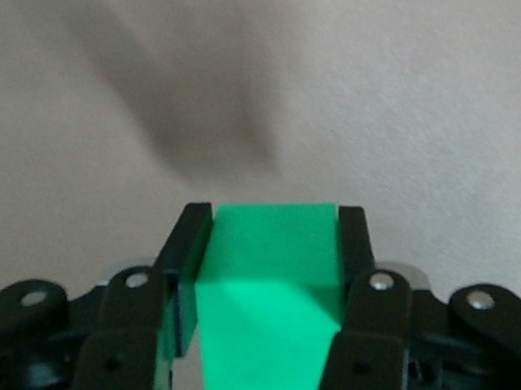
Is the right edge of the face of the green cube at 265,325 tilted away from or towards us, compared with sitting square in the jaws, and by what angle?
towards us by 1 degree
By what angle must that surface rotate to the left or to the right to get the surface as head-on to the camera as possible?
turn it to the right by 6 degrees
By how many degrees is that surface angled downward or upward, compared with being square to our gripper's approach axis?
downward by 6 degrees
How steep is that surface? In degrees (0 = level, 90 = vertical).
7 degrees
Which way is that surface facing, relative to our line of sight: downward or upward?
downward
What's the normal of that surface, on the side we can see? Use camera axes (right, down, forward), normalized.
(-0.10, 0.43, -0.90)
